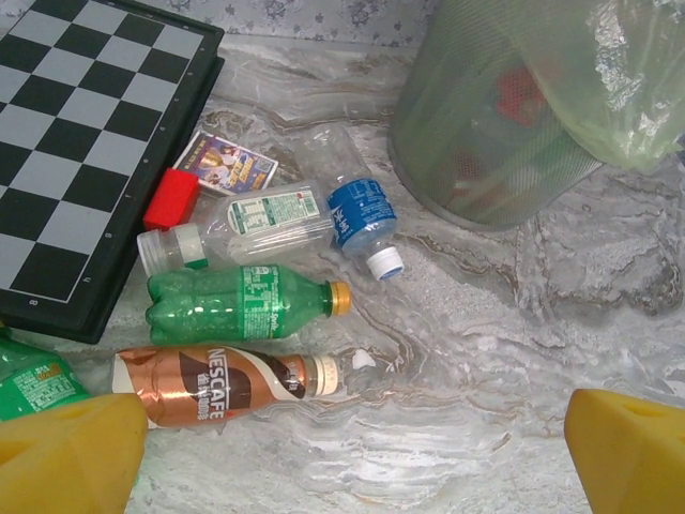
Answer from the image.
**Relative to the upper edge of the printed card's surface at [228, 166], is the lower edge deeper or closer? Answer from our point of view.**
closer

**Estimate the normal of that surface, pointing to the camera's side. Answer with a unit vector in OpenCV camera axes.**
(0.25, -0.42, -0.87)

